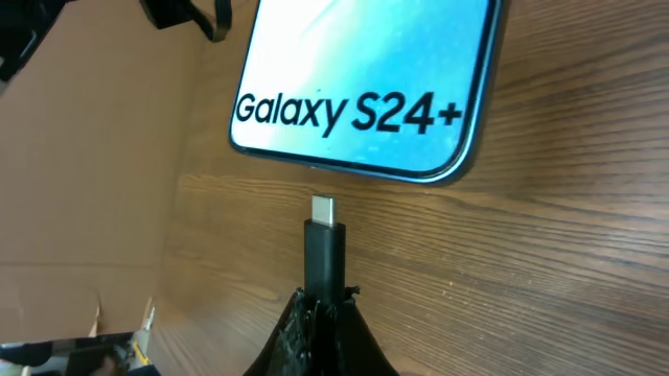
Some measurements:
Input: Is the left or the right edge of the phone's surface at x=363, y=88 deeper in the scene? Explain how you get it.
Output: Normal (right, down, forward): x=-0.59, y=-0.17, z=-0.79
Result: Left
